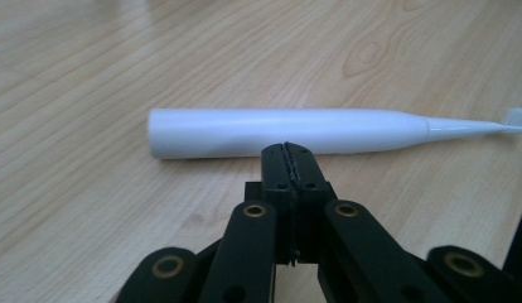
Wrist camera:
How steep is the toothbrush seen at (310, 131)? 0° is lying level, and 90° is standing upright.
1°
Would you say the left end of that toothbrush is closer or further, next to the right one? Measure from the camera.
Closer
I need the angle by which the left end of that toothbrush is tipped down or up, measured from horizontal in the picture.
Down by 1°
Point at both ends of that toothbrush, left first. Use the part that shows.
(148, 134) and (521, 127)
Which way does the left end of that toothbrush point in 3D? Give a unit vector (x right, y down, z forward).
x=-0.98, y=0.03, z=-0.19
